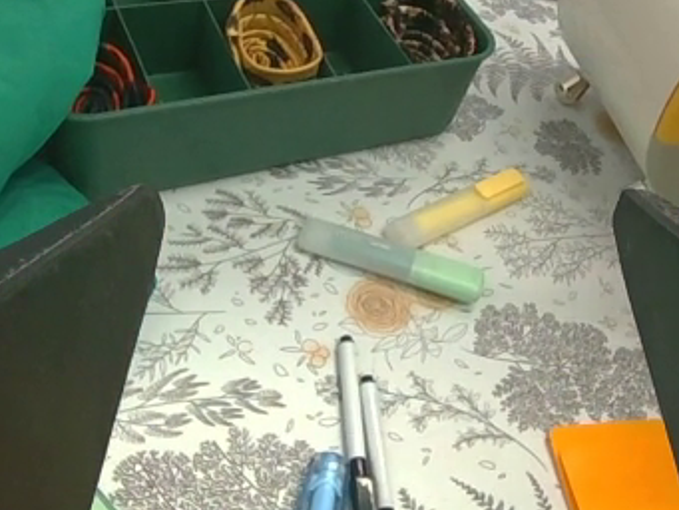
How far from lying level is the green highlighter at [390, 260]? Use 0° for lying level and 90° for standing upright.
3 degrees
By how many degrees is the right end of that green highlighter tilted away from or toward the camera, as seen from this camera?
0 degrees
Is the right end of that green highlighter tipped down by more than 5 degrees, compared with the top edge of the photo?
yep
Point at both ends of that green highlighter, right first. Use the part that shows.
[483, 288] and [298, 232]
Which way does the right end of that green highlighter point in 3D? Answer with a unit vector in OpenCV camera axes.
(0.95, 0.29, -0.07)
